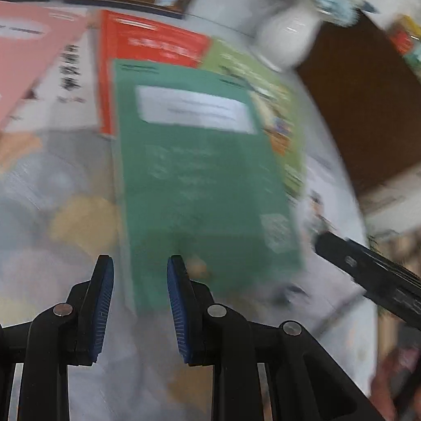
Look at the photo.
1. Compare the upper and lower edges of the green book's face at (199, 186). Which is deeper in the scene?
Upper.
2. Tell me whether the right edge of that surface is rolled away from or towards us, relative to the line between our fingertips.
Away.
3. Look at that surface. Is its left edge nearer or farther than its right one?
Nearer.
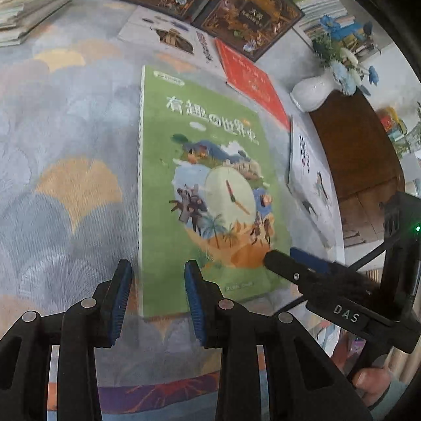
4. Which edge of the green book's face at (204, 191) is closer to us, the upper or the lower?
Lower.
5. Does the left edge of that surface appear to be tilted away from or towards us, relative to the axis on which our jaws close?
Towards.
